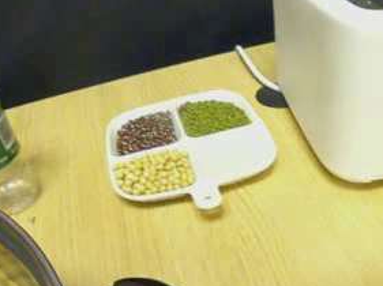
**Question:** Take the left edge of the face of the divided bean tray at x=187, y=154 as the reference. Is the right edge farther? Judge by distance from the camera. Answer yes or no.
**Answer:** no

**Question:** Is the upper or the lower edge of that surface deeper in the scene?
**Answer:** upper

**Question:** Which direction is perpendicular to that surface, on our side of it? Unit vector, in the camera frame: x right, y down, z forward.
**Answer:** (-0.12, -0.79, -0.61)

